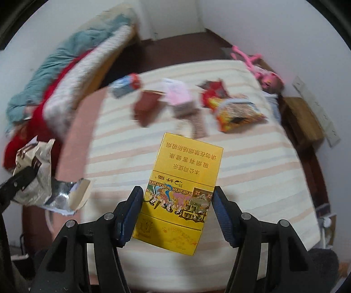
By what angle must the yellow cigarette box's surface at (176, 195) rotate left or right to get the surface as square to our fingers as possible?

turn it right by 5 degrees

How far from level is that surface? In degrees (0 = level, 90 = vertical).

12 degrees

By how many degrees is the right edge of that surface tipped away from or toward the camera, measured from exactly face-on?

toward by 4 degrees

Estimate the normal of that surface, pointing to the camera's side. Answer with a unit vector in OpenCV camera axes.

[-0.08, -0.33, -0.94]

